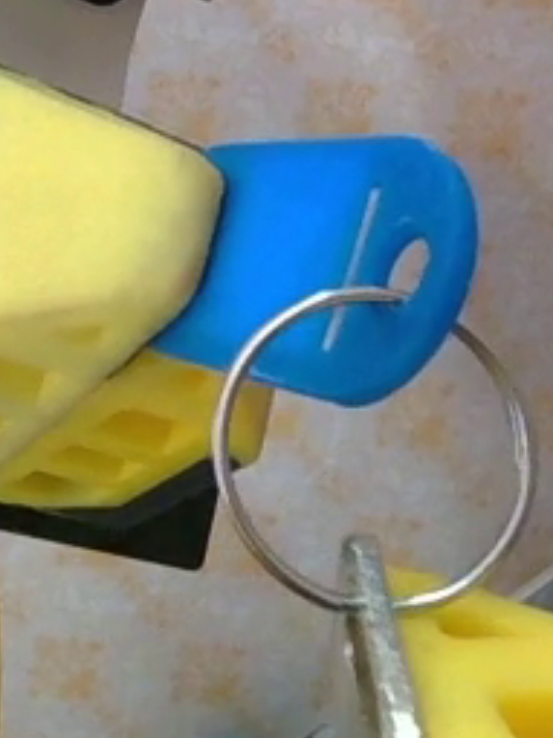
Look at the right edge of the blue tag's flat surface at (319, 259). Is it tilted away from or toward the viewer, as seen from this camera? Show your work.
Normal (right, down, forward): (-0.77, -0.25, -0.59)
Result: Toward the viewer

